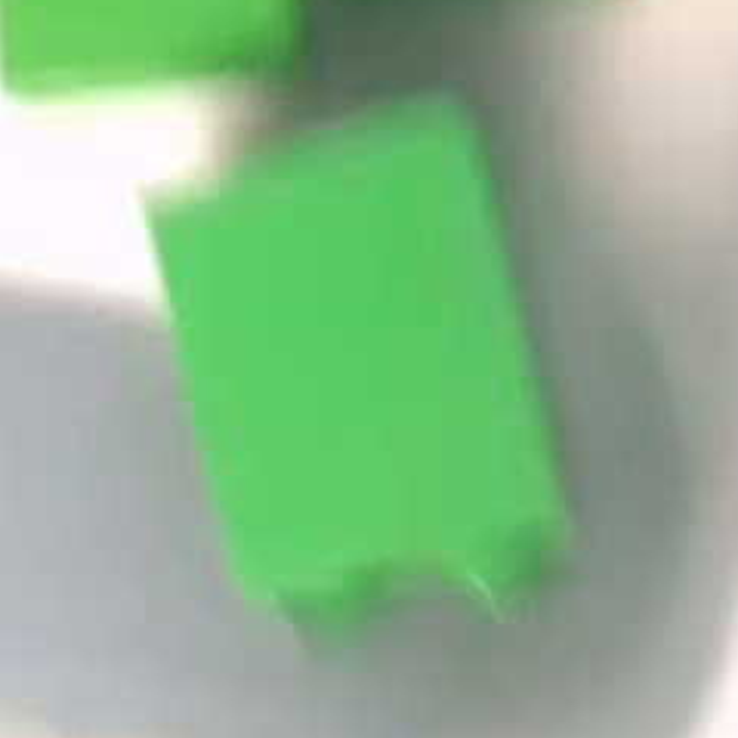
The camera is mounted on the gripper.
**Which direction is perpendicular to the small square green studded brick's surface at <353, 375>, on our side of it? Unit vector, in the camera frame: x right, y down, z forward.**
[-0.22, 0.02, -0.98]

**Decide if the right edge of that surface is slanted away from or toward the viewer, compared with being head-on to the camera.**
Toward the viewer.

